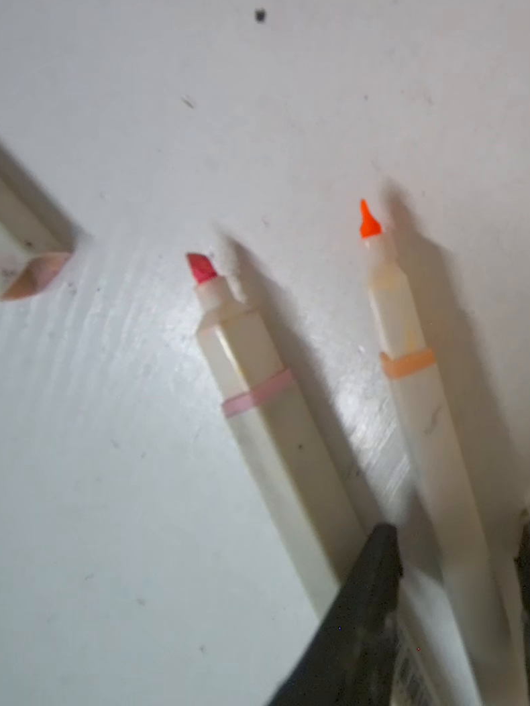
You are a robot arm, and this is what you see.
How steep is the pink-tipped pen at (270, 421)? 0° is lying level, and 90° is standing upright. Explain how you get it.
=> Ends: lower (348, 596); upper (196, 252)
Axis, upper to lower (right, down, forward): [0.41, 0.91, 0.09]
Up: [-0.45, 0.26, -0.86]
Result: 1 degree
